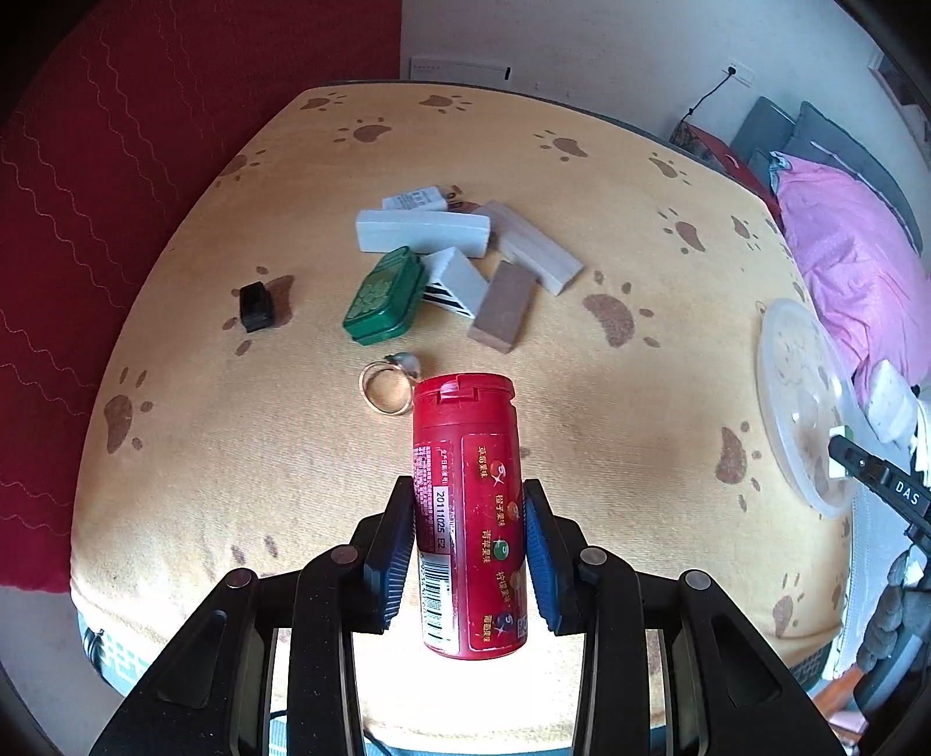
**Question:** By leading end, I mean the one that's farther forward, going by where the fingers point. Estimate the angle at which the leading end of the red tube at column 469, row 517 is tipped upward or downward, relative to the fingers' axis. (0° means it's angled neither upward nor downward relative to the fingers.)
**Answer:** Upward by 62 degrees.

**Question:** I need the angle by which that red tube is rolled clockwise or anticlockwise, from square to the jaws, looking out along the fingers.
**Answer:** Anticlockwise by 3 degrees.

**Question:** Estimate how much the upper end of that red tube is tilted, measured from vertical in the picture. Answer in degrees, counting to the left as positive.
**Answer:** 3

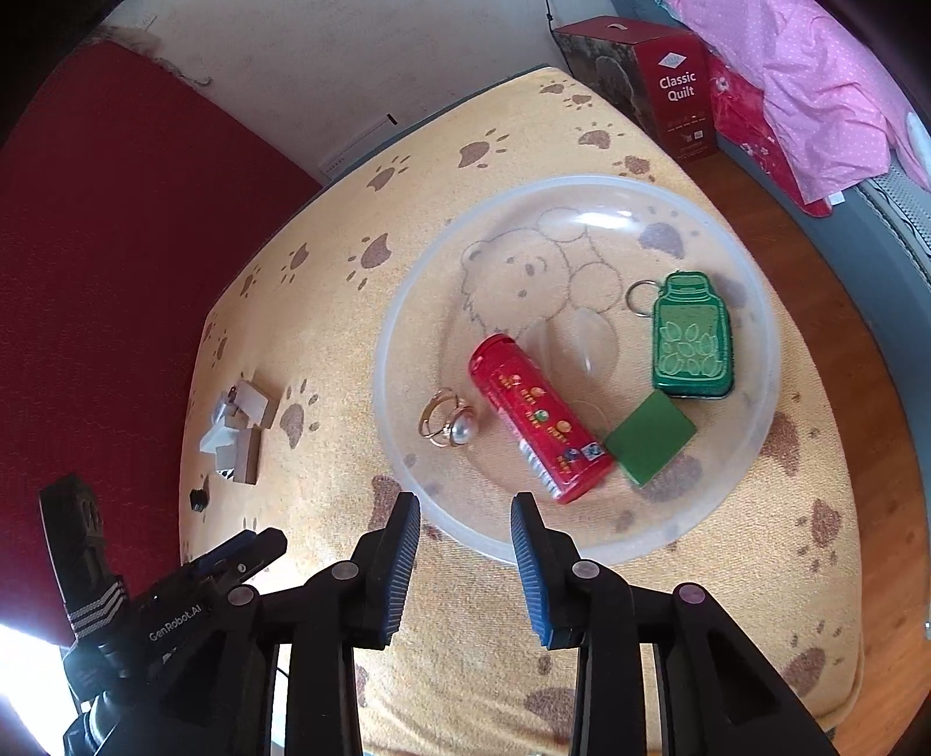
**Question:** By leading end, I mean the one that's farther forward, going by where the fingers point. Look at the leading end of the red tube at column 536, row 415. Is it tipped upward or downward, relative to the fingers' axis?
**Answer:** Upward.

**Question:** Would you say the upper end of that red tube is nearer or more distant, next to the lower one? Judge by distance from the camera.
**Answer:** More distant.

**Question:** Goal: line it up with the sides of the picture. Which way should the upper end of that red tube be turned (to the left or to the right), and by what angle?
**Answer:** Turn it to the right by 37 degrees.

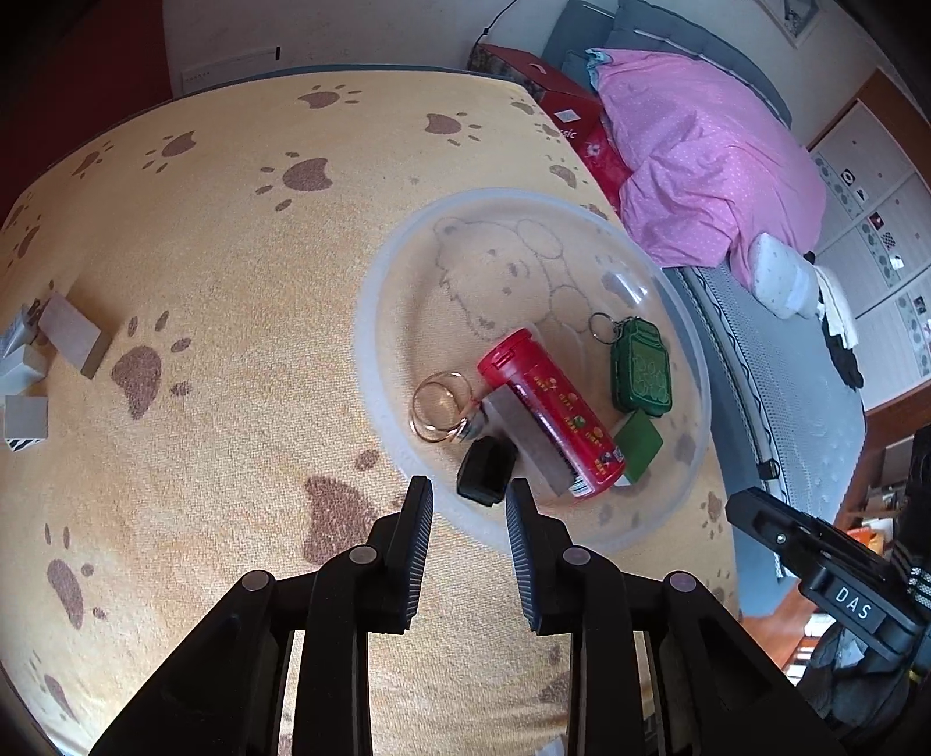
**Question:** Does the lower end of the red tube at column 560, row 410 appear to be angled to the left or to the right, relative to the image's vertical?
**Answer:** To the right.

